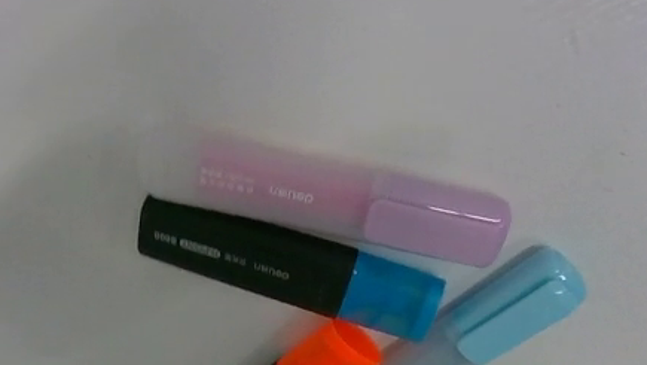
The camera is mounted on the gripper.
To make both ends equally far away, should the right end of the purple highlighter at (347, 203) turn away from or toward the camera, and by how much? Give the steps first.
Ends: right (504, 241); left (191, 167)
Axis, left to right (right, down, forward): [0.97, 0.22, -0.09]
Result: Turn it away from the camera by 2°.
